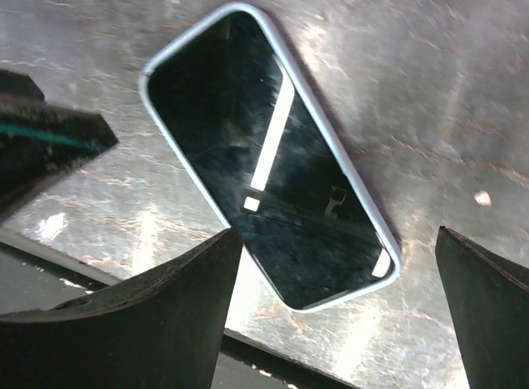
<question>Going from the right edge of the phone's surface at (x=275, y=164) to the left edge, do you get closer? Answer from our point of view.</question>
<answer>no</answer>
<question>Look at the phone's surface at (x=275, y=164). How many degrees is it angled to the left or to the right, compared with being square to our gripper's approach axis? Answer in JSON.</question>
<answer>{"direction": "left", "degrees": 13}</answer>
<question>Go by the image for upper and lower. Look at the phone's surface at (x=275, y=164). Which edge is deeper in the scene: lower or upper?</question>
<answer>lower</answer>
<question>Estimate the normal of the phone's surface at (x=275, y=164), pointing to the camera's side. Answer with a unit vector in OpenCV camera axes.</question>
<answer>(-0.38, 0.34, -0.86)</answer>
